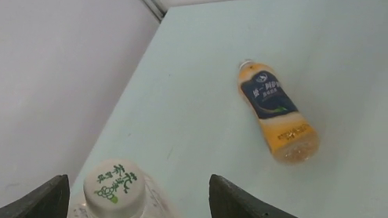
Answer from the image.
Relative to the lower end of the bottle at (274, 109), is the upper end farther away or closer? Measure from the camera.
farther away

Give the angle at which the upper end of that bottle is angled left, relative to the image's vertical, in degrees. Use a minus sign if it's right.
29

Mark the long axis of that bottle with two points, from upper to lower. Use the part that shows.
(246, 60) and (302, 160)

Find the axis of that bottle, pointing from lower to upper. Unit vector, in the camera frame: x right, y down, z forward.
(-0.23, -0.69, 0.69)

